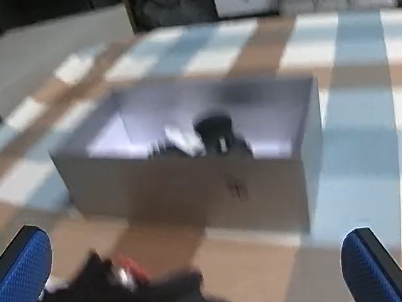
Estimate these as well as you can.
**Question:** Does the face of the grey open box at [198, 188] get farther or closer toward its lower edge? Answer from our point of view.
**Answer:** farther

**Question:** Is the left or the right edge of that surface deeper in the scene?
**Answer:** the left edge

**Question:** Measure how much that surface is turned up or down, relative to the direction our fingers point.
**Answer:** 21 degrees down

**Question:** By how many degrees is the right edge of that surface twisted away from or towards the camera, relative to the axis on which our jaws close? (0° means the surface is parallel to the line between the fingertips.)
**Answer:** 19 degrees towards the camera

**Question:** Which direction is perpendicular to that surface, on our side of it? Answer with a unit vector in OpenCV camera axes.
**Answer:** [-0.31, 0.61, -0.73]

